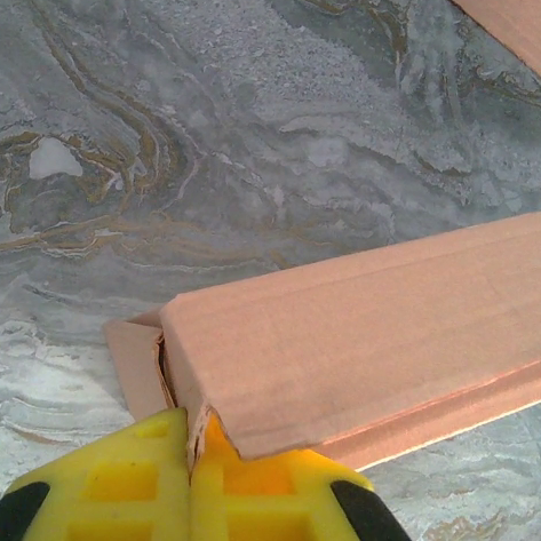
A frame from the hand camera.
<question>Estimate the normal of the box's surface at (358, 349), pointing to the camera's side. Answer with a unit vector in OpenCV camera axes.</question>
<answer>(0.20, -0.67, -0.72)</answer>
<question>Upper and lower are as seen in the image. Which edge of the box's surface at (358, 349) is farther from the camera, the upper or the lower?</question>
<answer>upper</answer>
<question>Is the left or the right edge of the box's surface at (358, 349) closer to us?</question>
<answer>left</answer>
